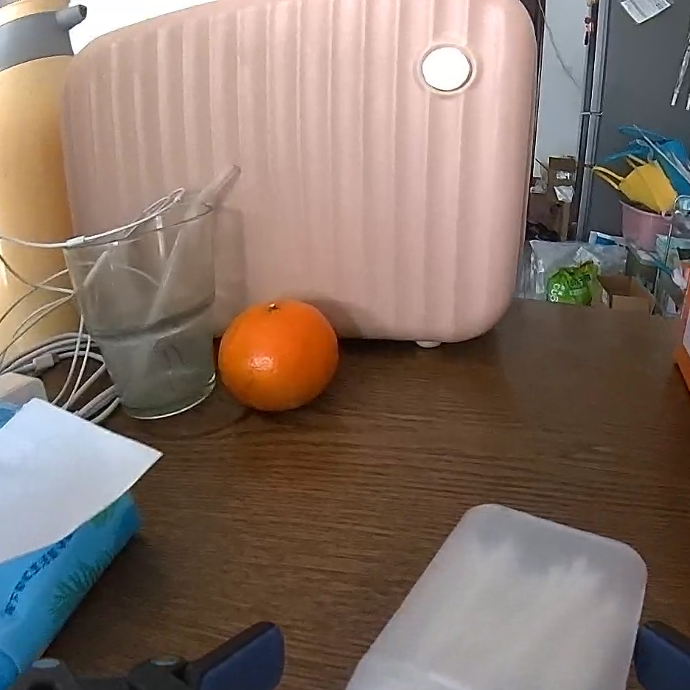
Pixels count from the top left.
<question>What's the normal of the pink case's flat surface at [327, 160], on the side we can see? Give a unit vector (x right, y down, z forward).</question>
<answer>[-0.20, 0.44, -0.88]</answer>
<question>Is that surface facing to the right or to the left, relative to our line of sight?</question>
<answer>Left.</answer>
